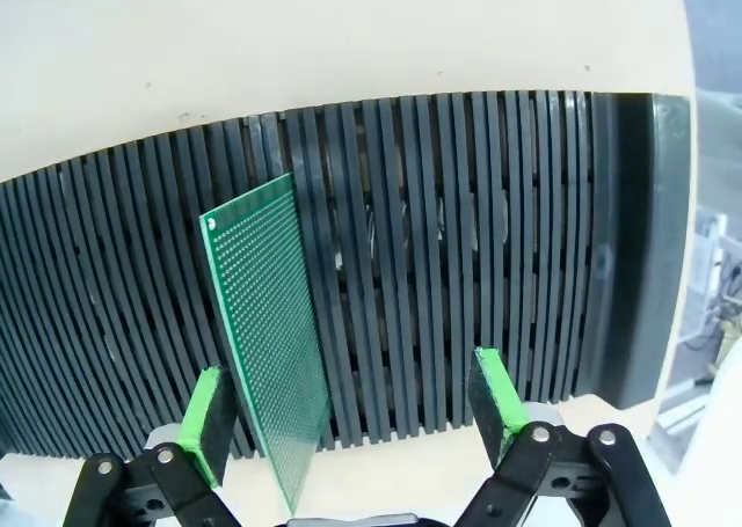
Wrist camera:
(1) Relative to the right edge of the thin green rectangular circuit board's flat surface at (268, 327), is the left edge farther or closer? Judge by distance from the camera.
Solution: closer
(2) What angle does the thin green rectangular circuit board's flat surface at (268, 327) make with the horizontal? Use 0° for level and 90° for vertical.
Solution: 77 degrees
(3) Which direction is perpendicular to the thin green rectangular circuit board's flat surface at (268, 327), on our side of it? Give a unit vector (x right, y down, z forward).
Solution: (0.99, -0.05, -0.14)
